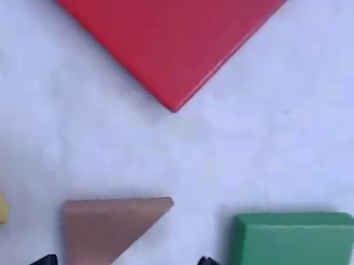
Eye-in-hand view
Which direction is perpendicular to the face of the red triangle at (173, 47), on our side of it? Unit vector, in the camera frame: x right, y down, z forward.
x=0.13, y=0.20, z=-0.97
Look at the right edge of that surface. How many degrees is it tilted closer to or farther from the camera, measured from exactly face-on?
Farther from the camera by 7 degrees.
